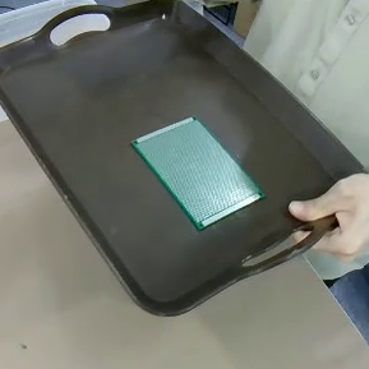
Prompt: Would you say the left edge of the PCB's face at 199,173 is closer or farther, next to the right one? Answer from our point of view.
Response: Closer

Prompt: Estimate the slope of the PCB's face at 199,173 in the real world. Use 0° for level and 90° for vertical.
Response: 3°

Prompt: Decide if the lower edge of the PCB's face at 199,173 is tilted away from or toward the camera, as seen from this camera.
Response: Toward

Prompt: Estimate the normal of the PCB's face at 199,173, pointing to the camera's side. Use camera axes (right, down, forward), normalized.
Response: [0.16, -0.60, -0.78]

